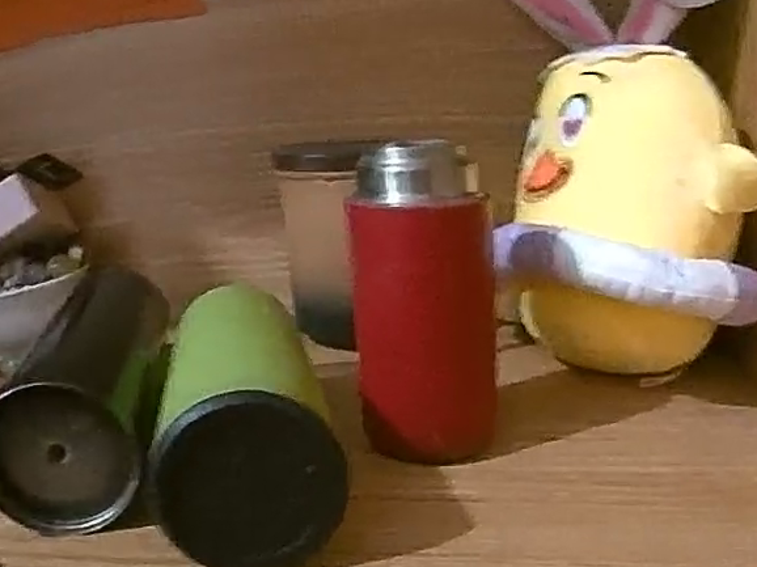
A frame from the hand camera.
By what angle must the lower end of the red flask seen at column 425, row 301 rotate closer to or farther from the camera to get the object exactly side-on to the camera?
turn it closer to the camera by 13 degrees
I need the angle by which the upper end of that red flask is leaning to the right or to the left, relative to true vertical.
0 degrees
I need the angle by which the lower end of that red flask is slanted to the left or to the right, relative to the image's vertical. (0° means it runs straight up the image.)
to the right by 2 degrees
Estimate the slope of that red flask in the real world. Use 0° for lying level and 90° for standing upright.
87 degrees
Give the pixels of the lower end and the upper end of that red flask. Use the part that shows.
column 426, row 461 and column 414, row 142
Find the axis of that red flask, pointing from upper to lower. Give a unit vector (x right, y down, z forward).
x=0.04, y=0.98, z=0.19
